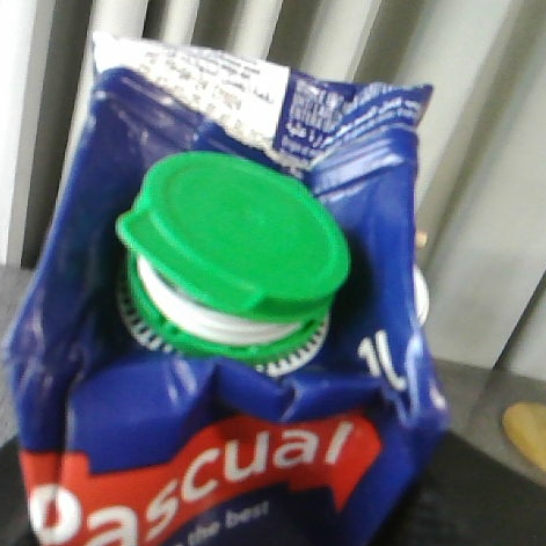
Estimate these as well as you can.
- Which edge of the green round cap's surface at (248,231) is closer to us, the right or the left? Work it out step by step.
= Normal (right, down, forward): (0.37, -0.65, -0.67)
Result: The left edge.
